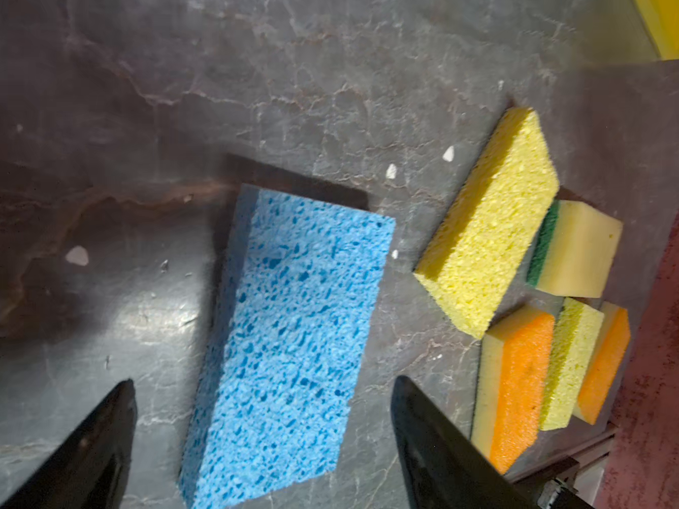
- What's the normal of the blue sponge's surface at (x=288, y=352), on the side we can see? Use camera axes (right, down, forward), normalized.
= (0.65, 0.28, -0.71)
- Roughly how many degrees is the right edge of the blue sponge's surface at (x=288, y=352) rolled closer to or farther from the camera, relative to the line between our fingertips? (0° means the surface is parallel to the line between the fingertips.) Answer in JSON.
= {"direction": "farther", "degrees": 28}
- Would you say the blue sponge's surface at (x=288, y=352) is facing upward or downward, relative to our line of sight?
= down
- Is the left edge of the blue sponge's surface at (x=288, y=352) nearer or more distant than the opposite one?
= nearer
